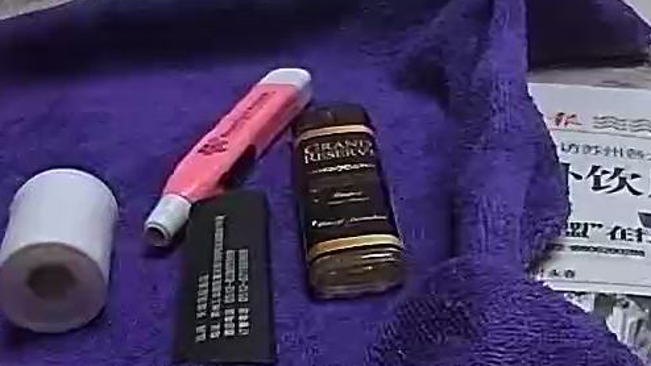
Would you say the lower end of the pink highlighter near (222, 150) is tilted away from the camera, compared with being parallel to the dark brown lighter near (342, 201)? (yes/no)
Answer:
Yes.
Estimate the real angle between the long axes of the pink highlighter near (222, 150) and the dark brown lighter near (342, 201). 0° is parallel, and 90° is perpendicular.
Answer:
28 degrees.
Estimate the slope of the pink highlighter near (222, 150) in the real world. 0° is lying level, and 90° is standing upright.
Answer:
0 degrees.
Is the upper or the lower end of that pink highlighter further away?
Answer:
The upper end.
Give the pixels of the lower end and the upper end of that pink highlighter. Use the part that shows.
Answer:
(143, 235) and (305, 69)
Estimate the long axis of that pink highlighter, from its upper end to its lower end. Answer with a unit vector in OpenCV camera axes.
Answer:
(-0.41, 0.53, -0.74)
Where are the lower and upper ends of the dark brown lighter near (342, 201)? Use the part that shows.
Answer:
(356, 296) and (330, 106)
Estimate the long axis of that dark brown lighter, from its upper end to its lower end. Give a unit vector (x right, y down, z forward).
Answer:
(0.06, 0.54, -0.84)
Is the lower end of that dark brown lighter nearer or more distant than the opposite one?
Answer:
Nearer.
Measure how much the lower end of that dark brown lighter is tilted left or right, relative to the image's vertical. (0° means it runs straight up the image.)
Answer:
Right by 8 degrees.
